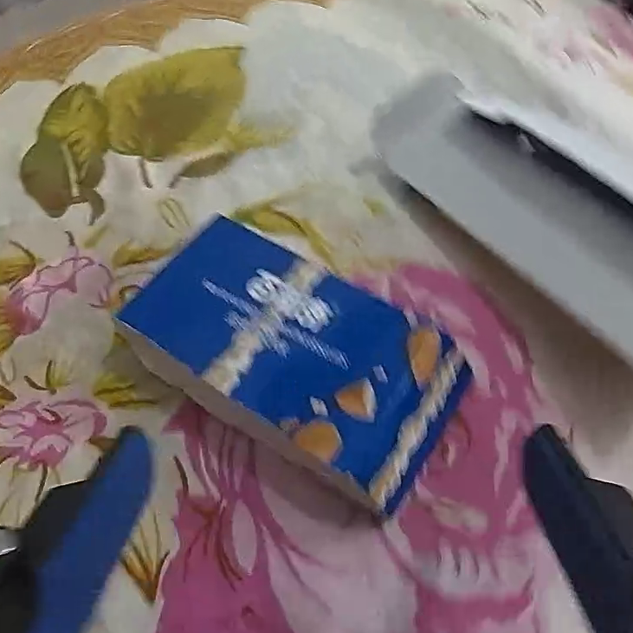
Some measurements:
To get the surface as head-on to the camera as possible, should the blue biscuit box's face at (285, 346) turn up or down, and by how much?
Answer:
turn it 29° down
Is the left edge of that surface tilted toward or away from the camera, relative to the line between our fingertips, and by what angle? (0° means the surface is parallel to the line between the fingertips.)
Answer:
2° toward
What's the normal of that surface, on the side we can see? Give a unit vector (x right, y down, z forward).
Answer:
[0.01, -0.54, -0.84]
